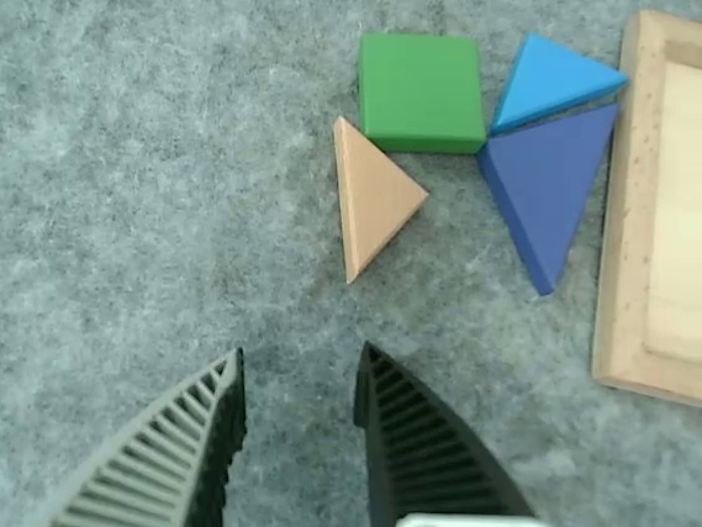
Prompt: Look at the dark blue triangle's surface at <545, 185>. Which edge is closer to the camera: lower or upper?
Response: The lower edge

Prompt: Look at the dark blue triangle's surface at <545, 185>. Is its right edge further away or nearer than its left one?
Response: Further away

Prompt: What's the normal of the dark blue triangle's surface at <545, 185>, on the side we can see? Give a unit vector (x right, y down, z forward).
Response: x=0.16, y=-0.29, z=-0.94

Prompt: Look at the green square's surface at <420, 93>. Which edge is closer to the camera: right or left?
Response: The left edge

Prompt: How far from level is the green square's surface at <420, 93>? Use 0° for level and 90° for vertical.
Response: 2 degrees

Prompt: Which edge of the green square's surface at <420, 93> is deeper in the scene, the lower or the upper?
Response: The upper edge

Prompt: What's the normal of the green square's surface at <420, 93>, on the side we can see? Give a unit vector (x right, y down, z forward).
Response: x=0.15, y=-0.30, z=-0.94

